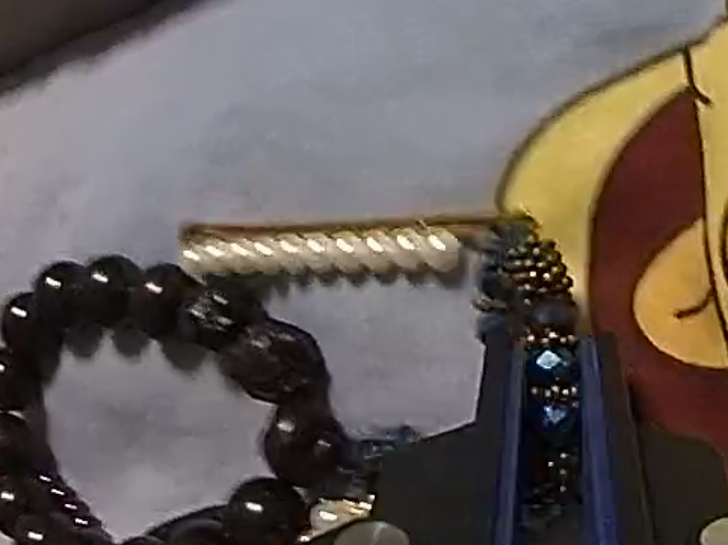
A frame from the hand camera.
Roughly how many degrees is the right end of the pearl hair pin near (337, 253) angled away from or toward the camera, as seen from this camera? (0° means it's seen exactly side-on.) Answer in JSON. {"direction": "toward", "degrees": 31}
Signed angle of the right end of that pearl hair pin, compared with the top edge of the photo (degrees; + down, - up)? -1
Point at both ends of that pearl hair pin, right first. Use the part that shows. (497, 248) and (178, 255)
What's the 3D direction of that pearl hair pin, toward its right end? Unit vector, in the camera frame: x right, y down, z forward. [0.88, -0.02, -0.48]
